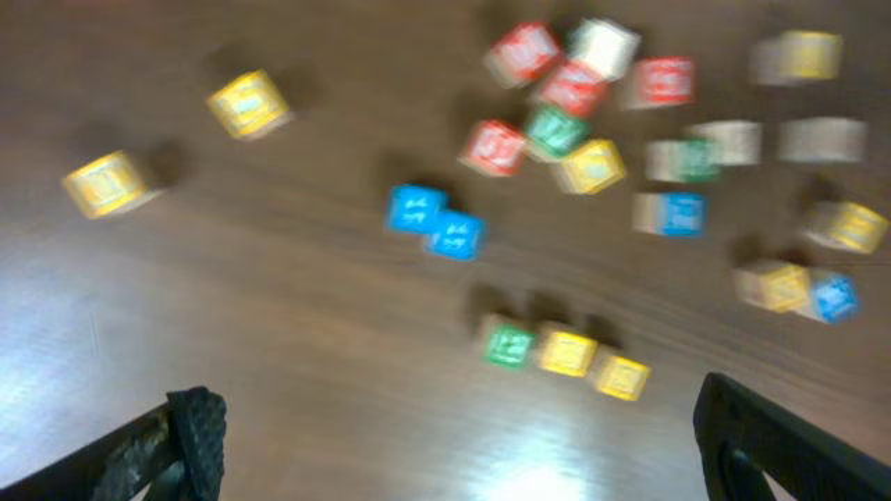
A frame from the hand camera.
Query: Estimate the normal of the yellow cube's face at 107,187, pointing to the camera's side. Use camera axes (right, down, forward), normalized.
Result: (0.16, 0.15, -0.98)
